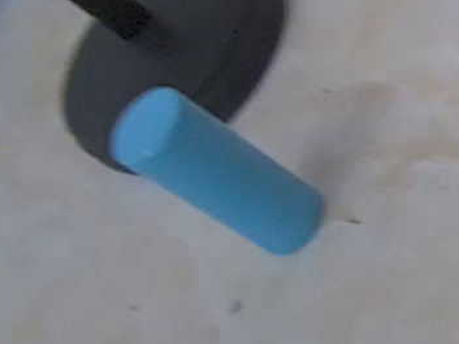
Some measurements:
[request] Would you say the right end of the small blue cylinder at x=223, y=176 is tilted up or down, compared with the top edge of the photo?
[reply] Down
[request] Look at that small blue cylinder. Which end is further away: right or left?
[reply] Right
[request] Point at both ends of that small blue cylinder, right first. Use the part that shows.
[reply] x=313, y=233 and x=123, y=111
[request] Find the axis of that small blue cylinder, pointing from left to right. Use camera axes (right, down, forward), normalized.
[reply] (0.76, 0.51, 0.40)
